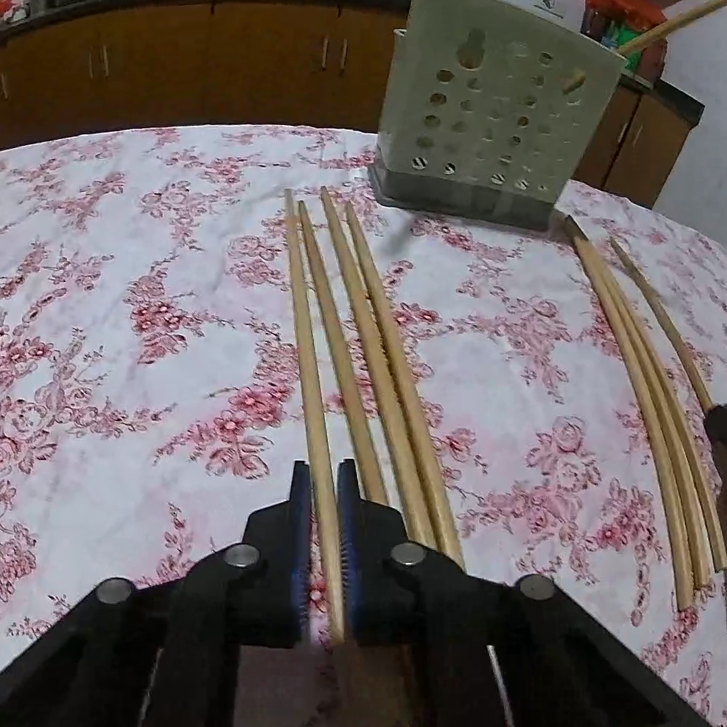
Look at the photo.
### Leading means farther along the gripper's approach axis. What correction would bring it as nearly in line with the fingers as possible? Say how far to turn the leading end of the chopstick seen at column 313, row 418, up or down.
turn it down by 37 deg

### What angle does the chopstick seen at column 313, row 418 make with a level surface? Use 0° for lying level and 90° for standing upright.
1 deg

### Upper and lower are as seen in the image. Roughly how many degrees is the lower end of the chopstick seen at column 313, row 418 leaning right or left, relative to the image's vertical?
right by 7 deg

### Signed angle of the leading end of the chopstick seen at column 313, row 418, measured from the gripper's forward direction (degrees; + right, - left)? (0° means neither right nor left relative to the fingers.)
-8

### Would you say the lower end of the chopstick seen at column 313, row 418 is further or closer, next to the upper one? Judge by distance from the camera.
closer

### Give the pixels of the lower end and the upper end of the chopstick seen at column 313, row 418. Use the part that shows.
column 343, row 643 and column 287, row 190

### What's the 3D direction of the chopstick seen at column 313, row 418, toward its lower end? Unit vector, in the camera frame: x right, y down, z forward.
(0.17, 0.78, -0.60)

